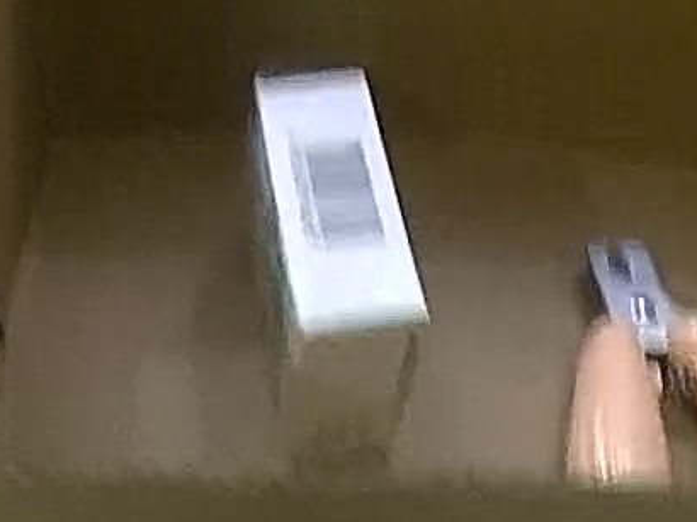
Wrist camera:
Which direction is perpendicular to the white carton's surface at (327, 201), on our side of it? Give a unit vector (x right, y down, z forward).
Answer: (0.06, -0.64, -0.77)
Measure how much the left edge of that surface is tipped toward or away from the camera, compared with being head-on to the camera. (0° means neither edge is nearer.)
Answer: 4° toward the camera.
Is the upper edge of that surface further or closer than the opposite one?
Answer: Further.
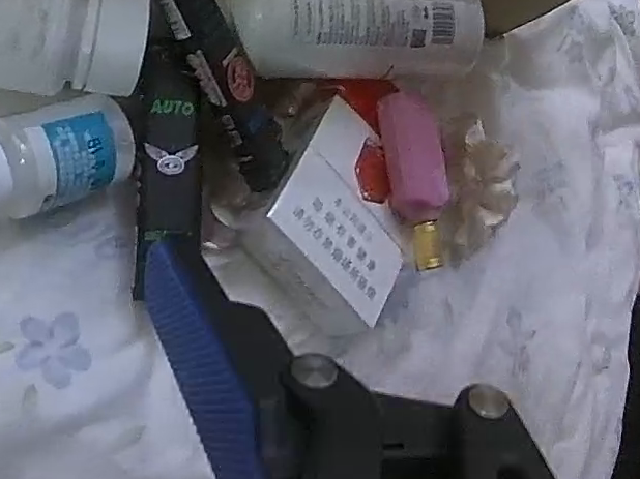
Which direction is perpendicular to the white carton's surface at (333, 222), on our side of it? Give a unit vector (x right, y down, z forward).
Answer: (0.66, -0.18, -0.73)
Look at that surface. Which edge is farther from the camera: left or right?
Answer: The right edge.
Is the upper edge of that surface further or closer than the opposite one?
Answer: Further.
